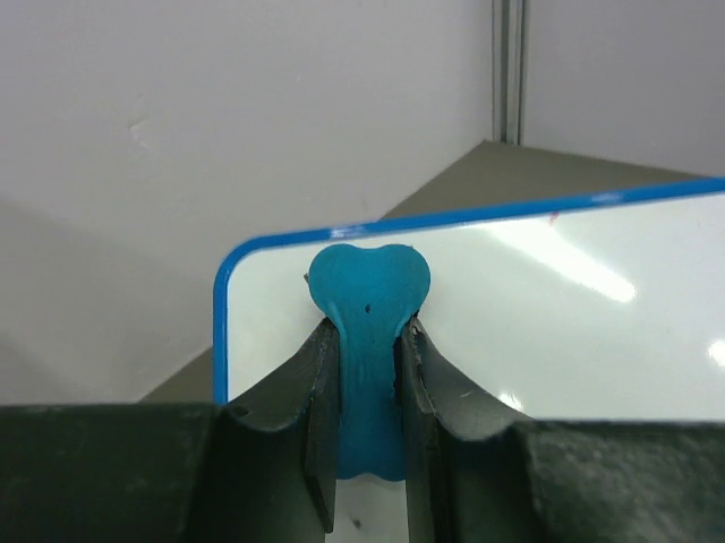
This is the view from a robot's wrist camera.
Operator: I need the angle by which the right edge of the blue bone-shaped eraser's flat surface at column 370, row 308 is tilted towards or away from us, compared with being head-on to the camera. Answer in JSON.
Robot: {"direction": "towards", "degrees": 3}
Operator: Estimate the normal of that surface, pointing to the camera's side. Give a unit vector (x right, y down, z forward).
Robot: [-0.07, -0.21, -0.97]
